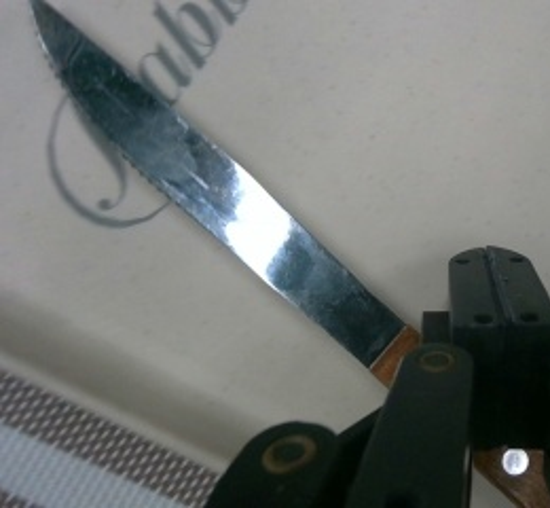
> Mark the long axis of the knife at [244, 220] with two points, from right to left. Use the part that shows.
[404, 367] and [15, 10]
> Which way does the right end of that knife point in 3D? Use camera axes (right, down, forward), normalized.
(0.70, 0.68, -0.21)
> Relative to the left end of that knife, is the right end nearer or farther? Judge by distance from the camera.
nearer
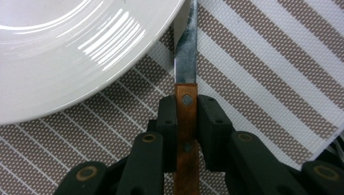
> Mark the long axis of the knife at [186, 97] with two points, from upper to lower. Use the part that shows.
[184, 0] and [188, 194]
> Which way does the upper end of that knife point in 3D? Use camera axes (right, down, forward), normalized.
(-0.02, -1.00, 0.02)
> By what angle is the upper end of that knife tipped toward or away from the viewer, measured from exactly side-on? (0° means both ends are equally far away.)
2 deg away
